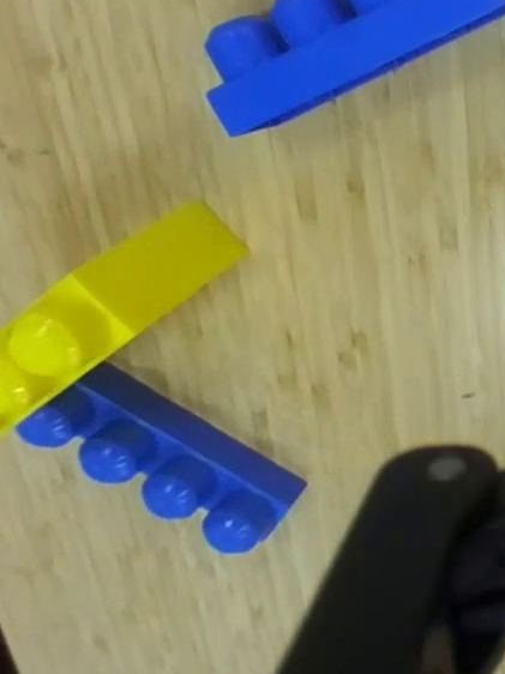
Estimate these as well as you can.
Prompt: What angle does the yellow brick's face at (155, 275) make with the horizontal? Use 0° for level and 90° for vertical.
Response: 89 deg.

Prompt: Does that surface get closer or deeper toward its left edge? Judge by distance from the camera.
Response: Closer.

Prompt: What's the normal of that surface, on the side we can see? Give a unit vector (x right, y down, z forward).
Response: x=0.59, y=-0.44, z=-0.68

